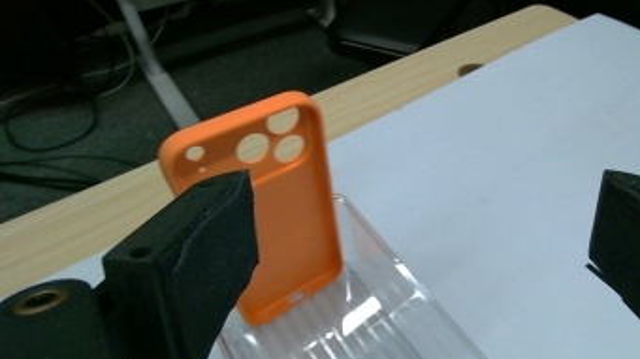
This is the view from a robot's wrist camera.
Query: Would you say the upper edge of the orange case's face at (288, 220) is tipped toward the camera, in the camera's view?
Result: Yes
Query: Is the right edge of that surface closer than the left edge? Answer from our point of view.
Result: No
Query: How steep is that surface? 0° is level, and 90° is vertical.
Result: 86°
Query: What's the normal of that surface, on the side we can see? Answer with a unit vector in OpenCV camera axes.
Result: [0.44, 0.57, -0.69]
